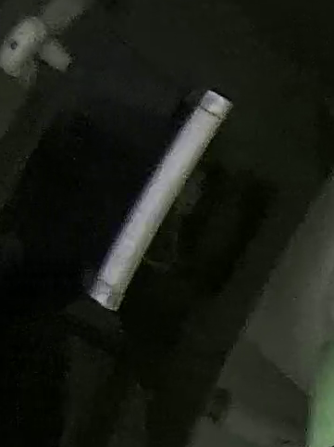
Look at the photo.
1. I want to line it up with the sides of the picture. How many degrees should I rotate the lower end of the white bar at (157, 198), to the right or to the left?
turn it right by 30 degrees
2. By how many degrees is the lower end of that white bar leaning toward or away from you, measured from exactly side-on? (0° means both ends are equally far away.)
0 degrees
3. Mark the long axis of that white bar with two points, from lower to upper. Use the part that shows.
(101, 305) and (221, 95)
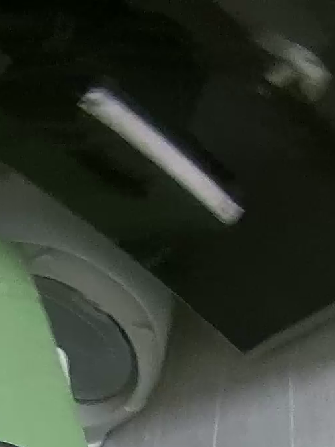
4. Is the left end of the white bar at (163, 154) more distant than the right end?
no
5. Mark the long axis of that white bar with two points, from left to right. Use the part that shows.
(86, 92) and (236, 221)
